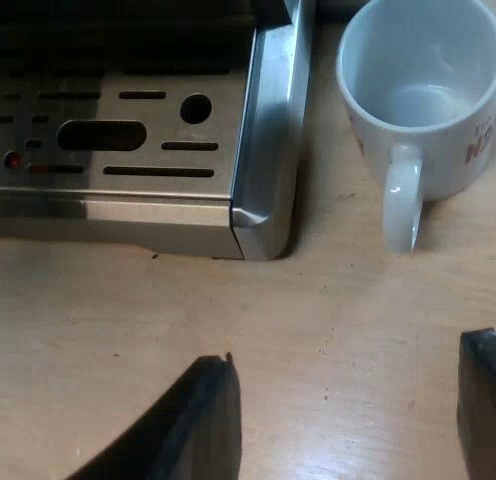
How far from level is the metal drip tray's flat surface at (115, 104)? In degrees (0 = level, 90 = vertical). 1°
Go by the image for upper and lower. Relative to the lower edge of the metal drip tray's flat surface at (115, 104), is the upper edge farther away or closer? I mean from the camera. farther away
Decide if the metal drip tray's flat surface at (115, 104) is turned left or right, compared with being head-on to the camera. left
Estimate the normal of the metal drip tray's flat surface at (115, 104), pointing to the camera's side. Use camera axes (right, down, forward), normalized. (-0.30, -0.30, -0.90)
